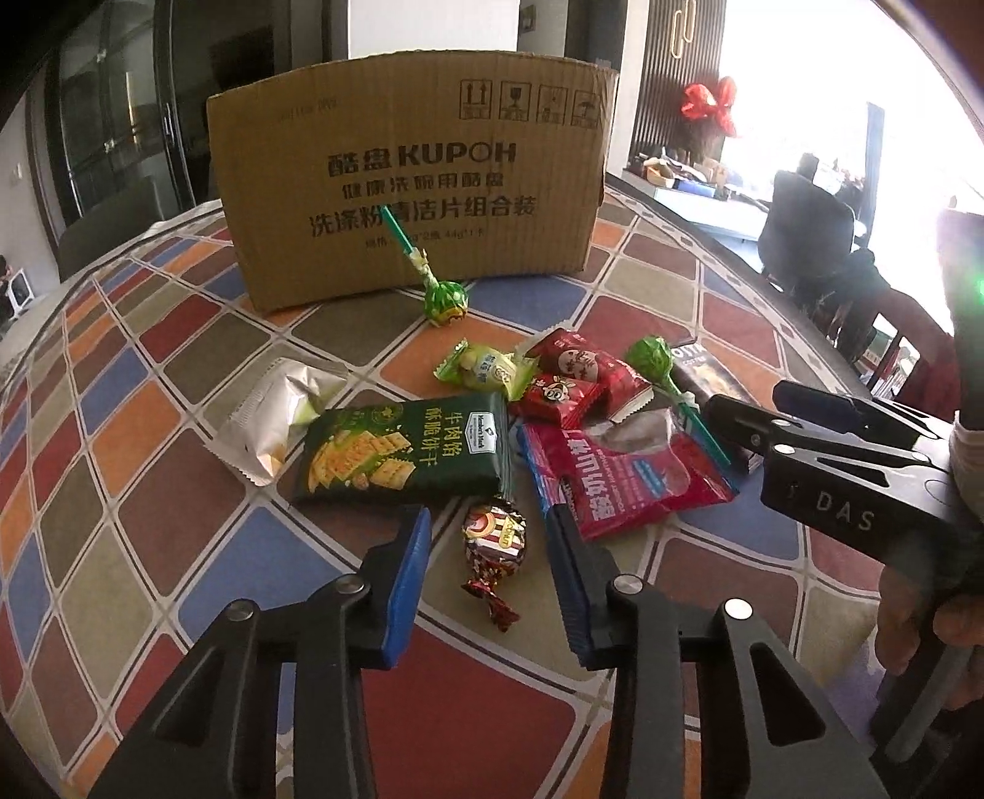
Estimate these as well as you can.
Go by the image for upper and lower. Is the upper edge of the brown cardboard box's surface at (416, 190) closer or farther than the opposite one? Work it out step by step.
Normal (right, down, forward): [0.24, 0.73, -0.64]
Result: closer
